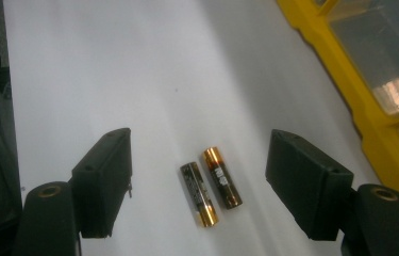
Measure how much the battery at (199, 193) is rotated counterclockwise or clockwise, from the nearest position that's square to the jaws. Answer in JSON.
{"direction": "counterclockwise", "degrees": 25}
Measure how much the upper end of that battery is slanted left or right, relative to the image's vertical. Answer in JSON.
{"direction": "left", "degrees": 21}
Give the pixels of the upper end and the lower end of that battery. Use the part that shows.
(187, 163) and (211, 226)
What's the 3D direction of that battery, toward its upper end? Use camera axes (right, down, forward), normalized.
x=-0.38, y=-0.90, z=0.23
